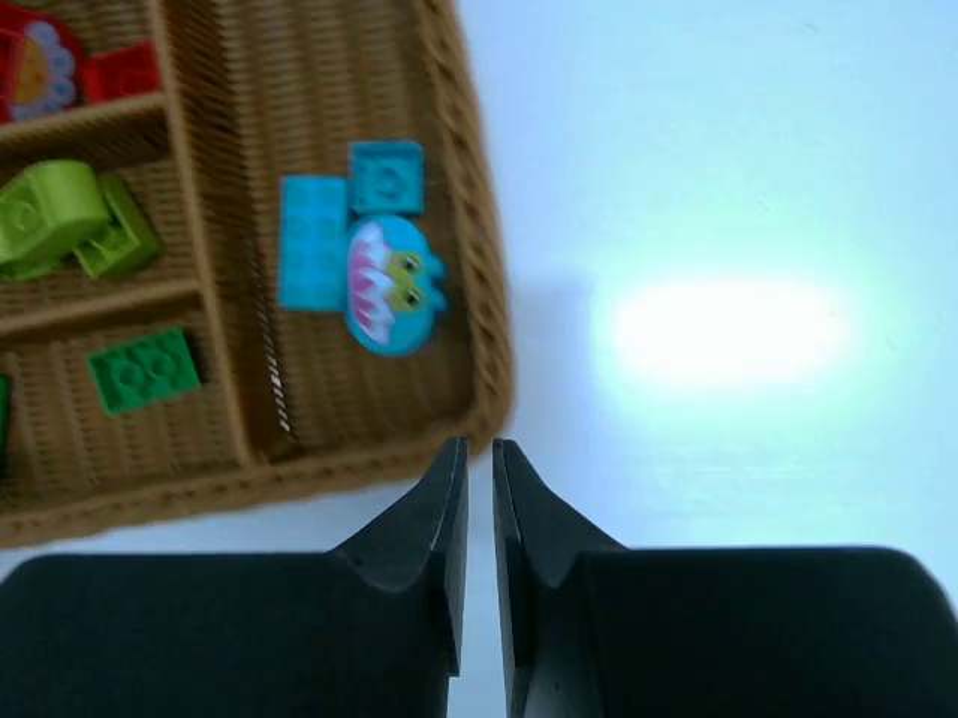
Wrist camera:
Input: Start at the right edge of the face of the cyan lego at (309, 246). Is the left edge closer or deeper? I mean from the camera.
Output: Deeper
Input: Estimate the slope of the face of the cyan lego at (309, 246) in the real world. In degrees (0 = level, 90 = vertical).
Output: 0°
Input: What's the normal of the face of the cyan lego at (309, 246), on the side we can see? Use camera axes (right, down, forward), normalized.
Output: x=-0.12, y=0.05, z=-0.99
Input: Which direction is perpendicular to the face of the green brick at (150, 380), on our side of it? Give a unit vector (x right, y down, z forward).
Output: x=0.00, y=-0.05, z=-1.00
